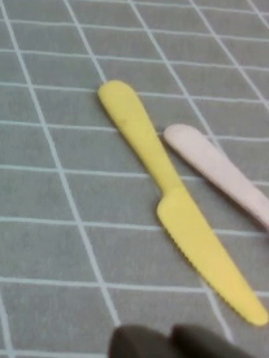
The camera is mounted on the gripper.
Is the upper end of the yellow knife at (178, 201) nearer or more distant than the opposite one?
more distant

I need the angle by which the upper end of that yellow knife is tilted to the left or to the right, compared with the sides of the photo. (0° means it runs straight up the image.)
29° left

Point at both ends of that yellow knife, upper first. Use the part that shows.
(111, 80) and (250, 331)

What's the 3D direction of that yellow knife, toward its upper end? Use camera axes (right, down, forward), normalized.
(-0.36, -0.75, 0.56)

